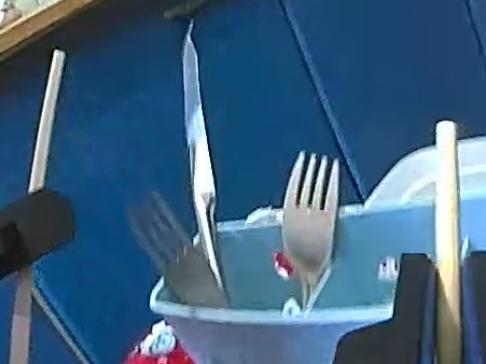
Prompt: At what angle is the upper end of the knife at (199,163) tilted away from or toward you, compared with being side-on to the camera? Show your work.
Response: Ends: upper (187,23); lower (219,303)
Axis, lower to upper (right, down, forward): [-0.13, -0.91, 0.40]
Result: 27 degrees away

